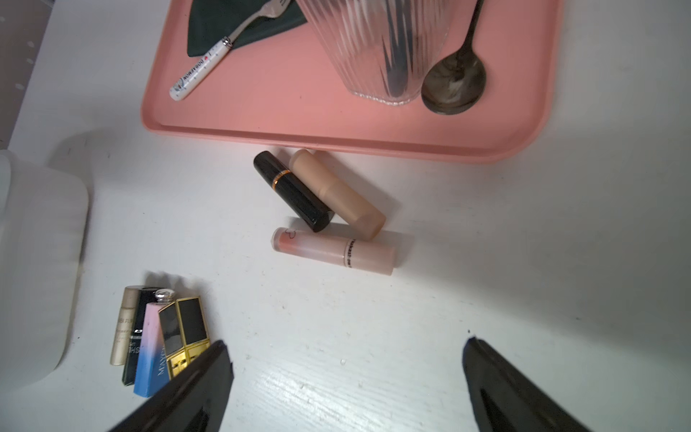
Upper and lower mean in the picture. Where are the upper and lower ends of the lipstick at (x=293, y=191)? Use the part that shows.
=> (x=258, y=154) and (x=326, y=226)
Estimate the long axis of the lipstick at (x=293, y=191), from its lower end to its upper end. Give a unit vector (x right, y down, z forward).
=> (-0.69, -0.64, 0.34)
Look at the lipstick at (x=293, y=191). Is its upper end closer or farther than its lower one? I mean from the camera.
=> farther
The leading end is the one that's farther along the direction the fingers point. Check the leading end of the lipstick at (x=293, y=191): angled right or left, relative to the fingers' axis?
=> left
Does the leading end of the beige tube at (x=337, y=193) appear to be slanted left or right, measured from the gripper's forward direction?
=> left
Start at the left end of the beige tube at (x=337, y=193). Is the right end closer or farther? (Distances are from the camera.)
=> closer
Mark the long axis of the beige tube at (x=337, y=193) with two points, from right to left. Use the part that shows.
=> (x=379, y=231) and (x=293, y=154)
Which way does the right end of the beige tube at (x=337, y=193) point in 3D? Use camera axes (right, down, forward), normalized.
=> (0.71, 0.61, -0.34)
